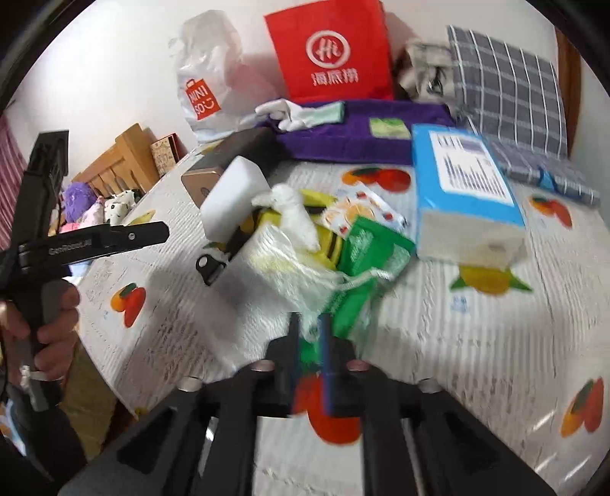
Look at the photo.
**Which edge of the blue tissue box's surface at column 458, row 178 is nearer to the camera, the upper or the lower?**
lower

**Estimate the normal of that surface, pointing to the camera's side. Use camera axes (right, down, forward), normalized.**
(-0.24, -0.63, -0.74)

